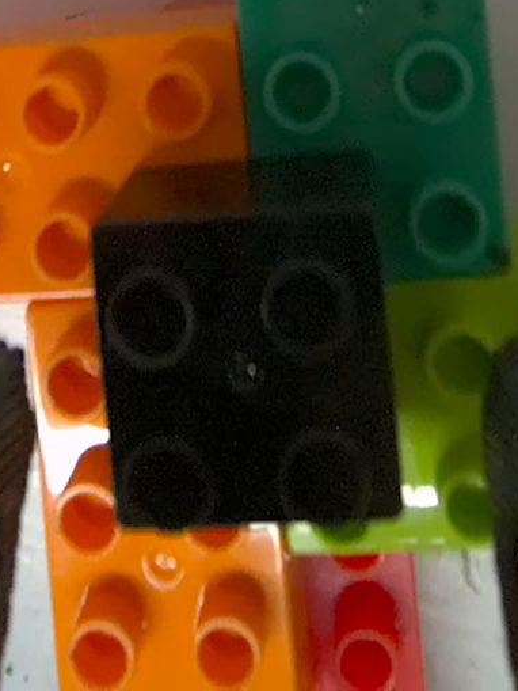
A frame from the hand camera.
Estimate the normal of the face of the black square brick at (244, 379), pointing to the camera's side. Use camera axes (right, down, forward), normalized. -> [-0.07, 0.40, -0.91]
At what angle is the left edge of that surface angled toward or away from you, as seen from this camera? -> 5 degrees away
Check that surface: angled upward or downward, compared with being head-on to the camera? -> down
